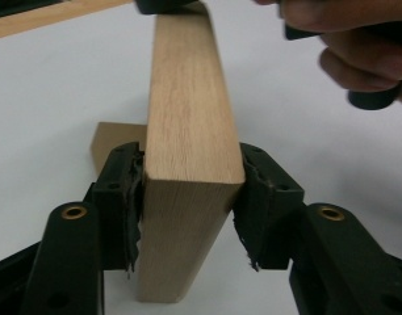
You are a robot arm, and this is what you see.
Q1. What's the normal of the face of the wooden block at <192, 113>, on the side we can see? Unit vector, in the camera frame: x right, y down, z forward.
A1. [0.17, -0.64, -0.75]

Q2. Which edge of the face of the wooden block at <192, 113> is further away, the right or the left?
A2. the right edge

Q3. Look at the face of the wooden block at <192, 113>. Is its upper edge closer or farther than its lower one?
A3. farther

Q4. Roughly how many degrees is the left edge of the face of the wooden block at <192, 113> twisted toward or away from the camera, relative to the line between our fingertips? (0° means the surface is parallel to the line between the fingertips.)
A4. toward the camera by 4°

